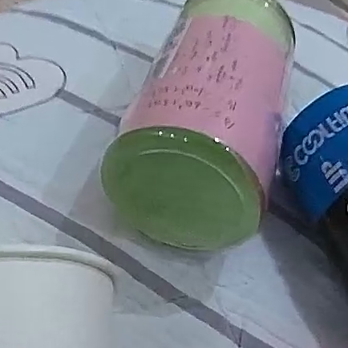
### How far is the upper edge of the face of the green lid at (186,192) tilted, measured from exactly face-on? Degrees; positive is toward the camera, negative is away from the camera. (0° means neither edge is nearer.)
44

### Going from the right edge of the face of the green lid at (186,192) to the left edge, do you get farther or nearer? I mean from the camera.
Farther.

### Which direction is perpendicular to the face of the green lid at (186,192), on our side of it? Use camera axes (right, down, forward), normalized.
[-0.28, 0.64, -0.71]

